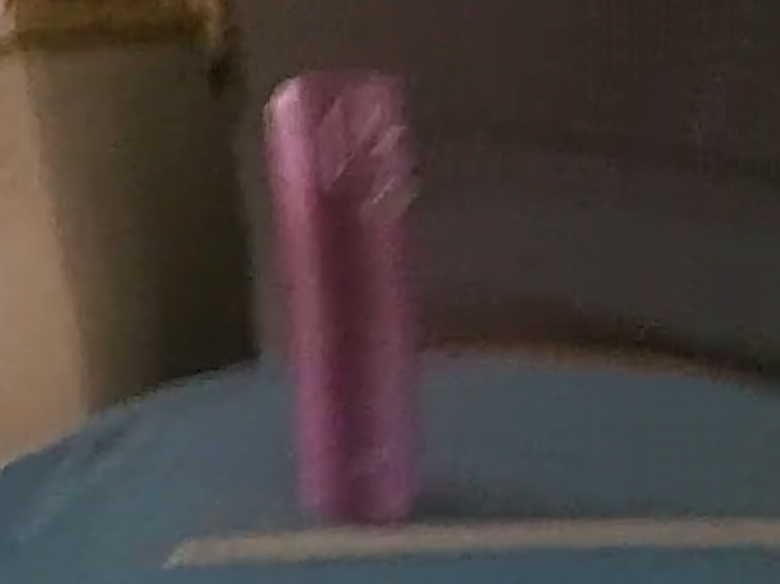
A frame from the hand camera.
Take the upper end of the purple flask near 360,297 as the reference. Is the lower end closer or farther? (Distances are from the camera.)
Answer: farther
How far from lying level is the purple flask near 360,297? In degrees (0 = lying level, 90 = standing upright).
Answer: 90 degrees
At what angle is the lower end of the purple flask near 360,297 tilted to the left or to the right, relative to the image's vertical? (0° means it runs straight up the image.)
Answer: right by 3 degrees
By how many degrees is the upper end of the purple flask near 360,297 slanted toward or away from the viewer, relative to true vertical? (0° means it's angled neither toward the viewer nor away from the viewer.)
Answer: 0 degrees
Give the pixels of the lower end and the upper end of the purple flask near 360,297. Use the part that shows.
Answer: 363,525 and 342,72
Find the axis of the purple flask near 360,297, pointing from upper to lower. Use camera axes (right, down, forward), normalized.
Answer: [-0.01, 0.97, 0.25]
